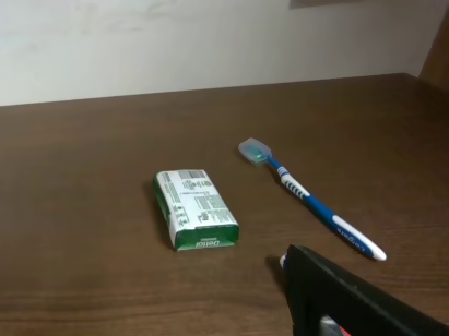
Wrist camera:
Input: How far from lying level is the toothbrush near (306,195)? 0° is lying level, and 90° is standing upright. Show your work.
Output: Ends: left (244,140); right (381,263)
Axis, right to left (right, down, forward): x=-0.45, y=-0.54, z=0.71
Up: x=0.11, y=-0.83, z=-0.55
Result: 0 deg
